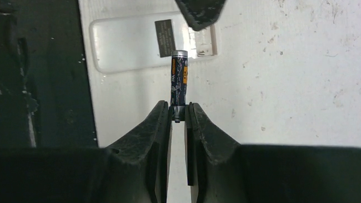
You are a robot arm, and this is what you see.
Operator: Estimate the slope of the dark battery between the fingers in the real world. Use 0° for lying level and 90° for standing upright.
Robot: 8 degrees
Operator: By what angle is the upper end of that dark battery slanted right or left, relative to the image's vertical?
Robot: 1 degree right
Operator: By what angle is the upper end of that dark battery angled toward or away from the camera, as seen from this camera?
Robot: 0 degrees
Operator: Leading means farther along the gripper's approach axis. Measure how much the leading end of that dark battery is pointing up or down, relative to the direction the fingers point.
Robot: 38 degrees up
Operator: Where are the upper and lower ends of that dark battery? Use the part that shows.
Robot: (x=179, y=50) and (x=177, y=122)
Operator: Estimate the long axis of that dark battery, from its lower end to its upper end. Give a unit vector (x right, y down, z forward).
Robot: (0.02, -1.00, -0.06)
